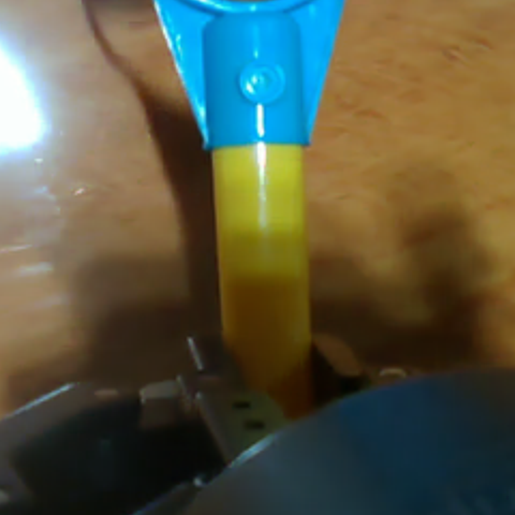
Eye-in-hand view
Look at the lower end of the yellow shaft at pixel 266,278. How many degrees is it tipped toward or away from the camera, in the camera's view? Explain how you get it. Ends: lower 276,415; upper 256,146
Axis, upper to lower (right, down, forward): [0.06, 1.00, 0.08]
Result: 6 degrees away from the camera
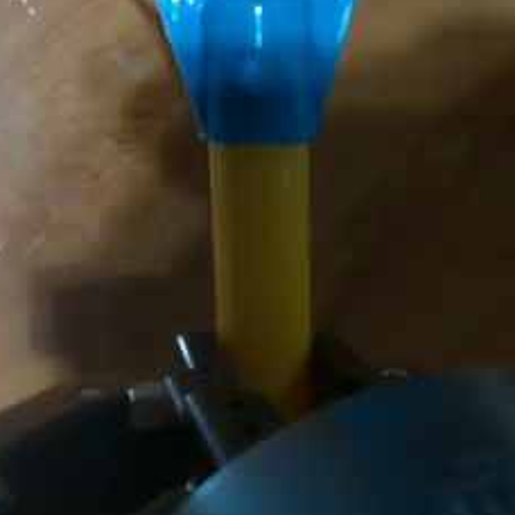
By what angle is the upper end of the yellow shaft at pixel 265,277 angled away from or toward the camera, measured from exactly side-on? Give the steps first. Ends: upper 257,142; lower 273,417
Axis, lower to upper (right, down, forward): [-0.05, -0.97, -0.24]
Result: 15 degrees toward the camera
